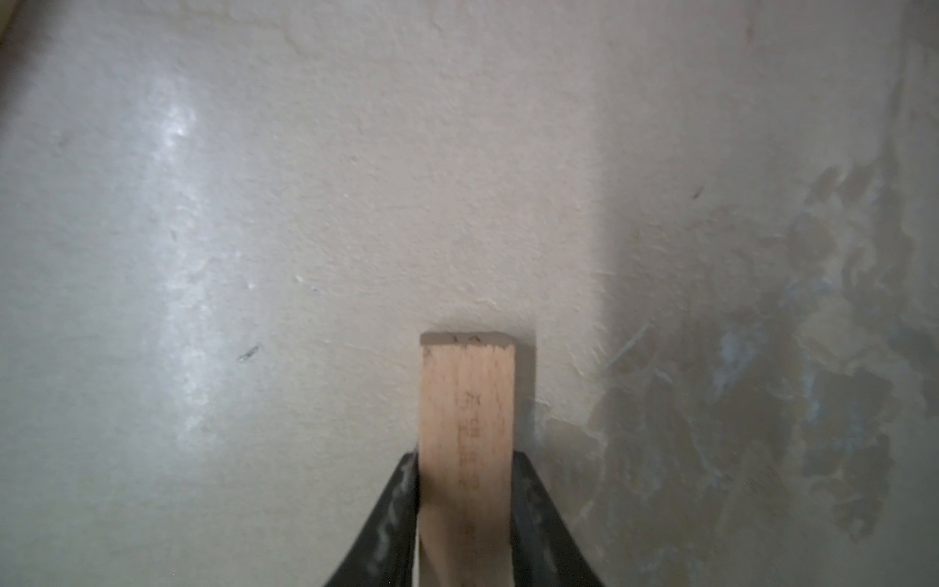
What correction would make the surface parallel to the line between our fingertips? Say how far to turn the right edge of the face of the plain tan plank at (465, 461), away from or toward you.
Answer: turn it 4° toward me
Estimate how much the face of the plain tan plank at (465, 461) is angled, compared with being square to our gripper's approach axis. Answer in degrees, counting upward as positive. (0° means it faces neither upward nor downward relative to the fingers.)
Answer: 24
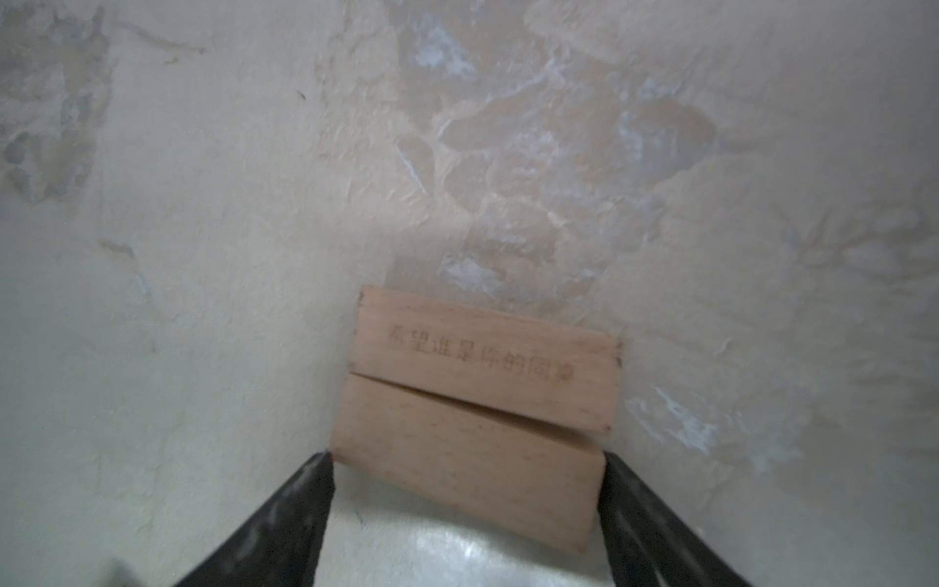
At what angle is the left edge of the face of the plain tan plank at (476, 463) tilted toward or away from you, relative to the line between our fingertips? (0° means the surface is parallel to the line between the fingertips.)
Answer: 10° away
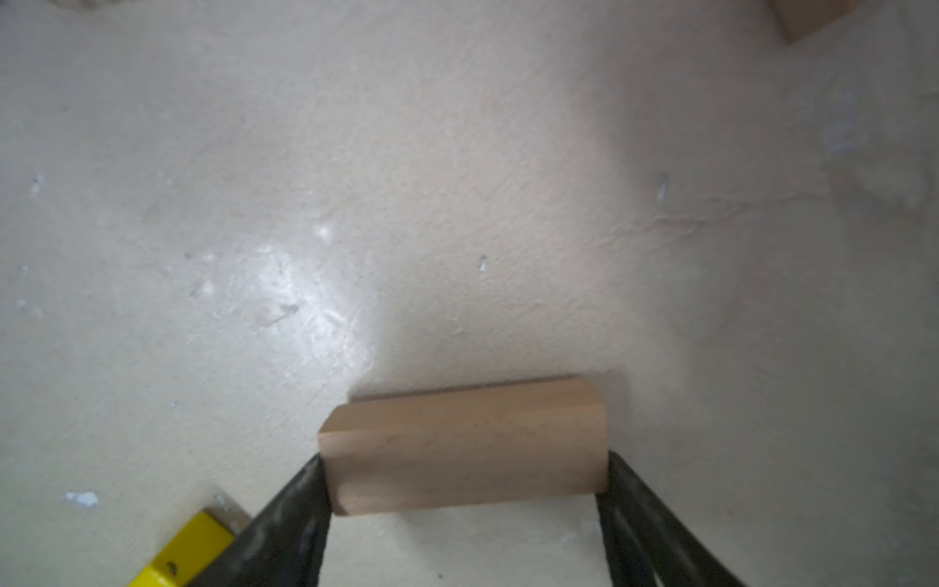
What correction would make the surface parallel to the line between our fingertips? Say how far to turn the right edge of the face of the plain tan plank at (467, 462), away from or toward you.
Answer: turn it 2° away from me
